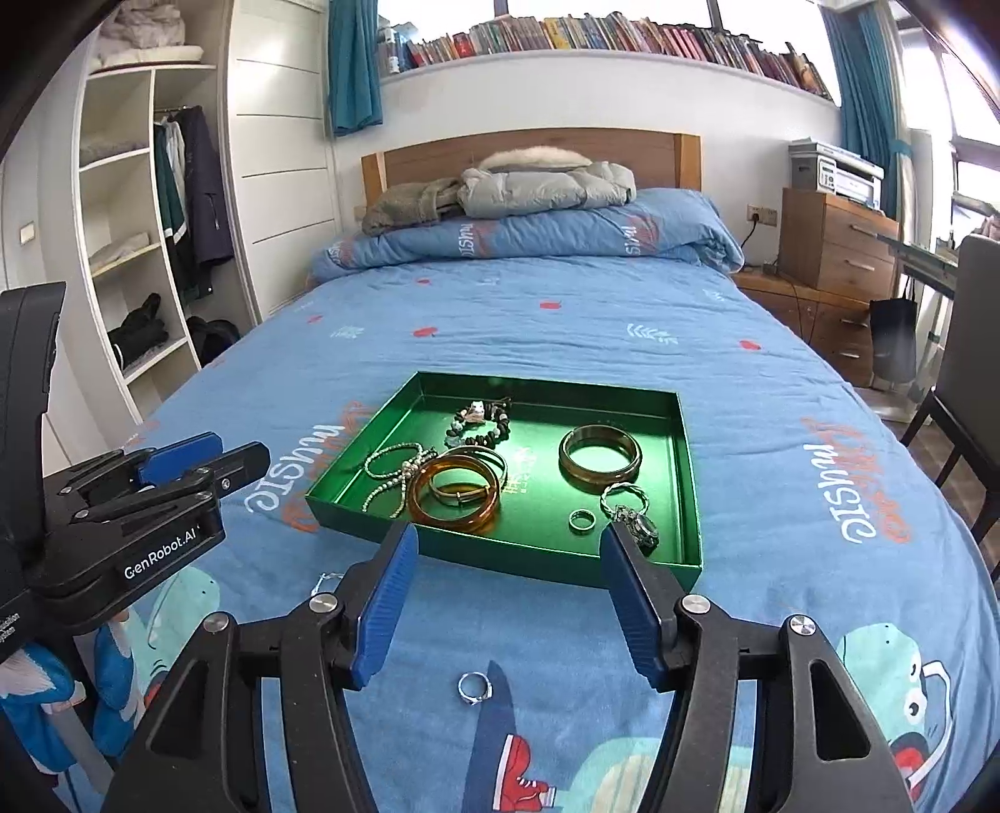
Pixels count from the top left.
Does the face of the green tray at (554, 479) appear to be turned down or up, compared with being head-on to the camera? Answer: up
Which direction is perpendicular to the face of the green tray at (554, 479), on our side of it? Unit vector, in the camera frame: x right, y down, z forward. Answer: [-0.08, -0.84, -0.54]
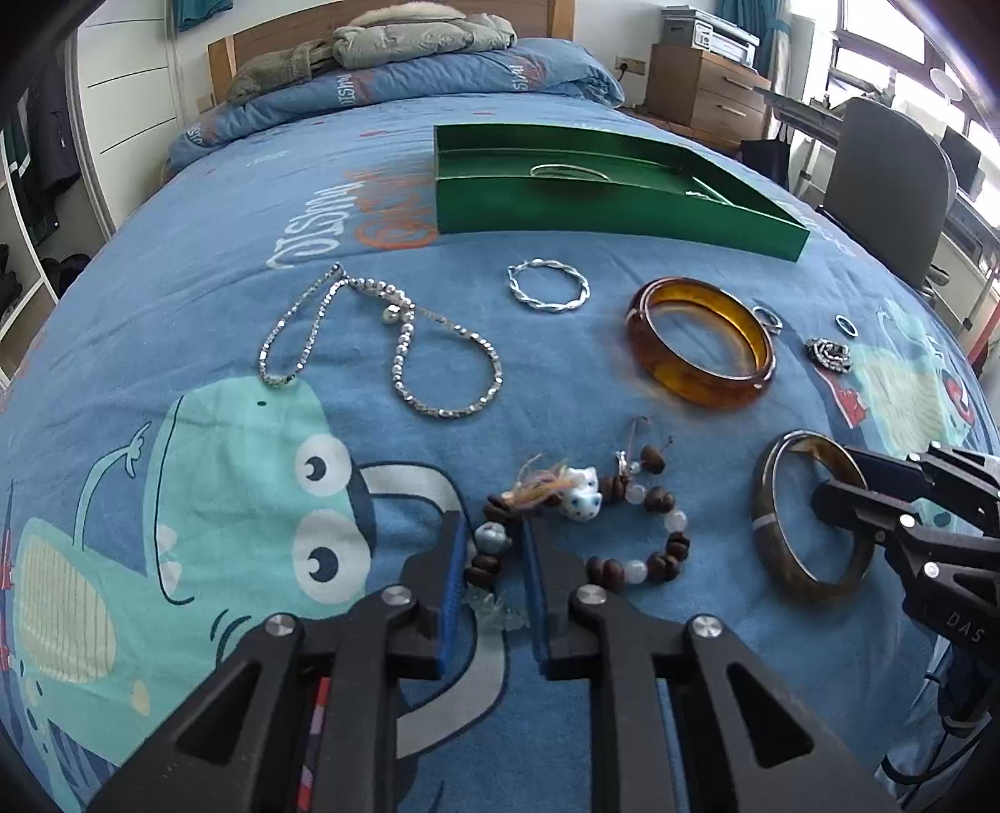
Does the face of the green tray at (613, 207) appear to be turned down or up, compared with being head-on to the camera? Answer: down
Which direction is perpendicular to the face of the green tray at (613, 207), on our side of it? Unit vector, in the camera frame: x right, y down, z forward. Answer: [0.14, 0.75, -0.65]
